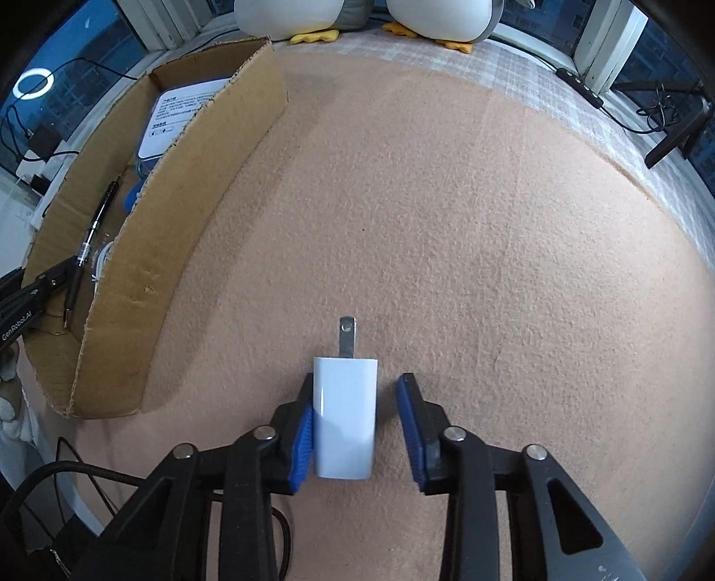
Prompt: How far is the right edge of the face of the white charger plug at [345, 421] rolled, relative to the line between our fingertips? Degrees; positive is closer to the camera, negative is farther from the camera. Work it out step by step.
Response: Normal (right, down, forward): x=0.02, y=-0.21, z=-0.98
Line between the fingertips: x=1.00, y=0.00, z=0.00
Result: -1

